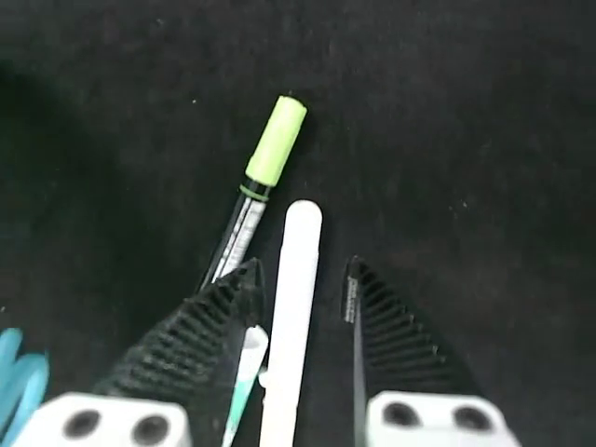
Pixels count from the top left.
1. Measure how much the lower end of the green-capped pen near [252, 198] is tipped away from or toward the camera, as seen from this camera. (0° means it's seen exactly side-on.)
17° away
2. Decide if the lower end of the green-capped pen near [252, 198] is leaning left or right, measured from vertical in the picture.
left
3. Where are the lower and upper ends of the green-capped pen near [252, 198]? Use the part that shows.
[209, 296] and [295, 99]
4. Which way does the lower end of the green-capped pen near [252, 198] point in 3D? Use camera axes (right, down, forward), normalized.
[-0.42, 0.86, 0.29]
